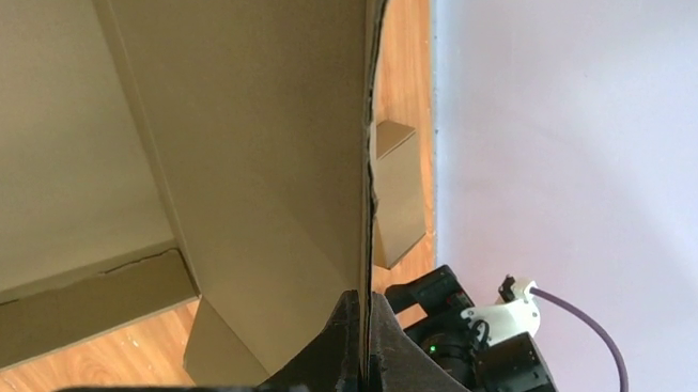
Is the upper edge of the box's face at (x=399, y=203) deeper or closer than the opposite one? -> closer
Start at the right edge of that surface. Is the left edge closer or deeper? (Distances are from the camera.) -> closer
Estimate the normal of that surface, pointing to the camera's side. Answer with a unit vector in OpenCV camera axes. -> x=0.70, y=0.32, z=-0.64
